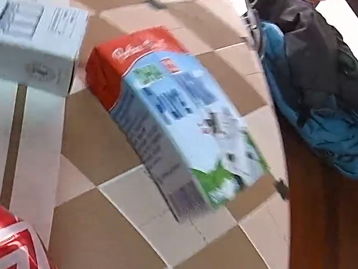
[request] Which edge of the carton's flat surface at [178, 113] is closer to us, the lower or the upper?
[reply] Lower
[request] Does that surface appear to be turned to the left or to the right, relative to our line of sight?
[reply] Right
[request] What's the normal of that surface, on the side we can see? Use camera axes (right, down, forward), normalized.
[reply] (0.45, -0.44, -0.78)
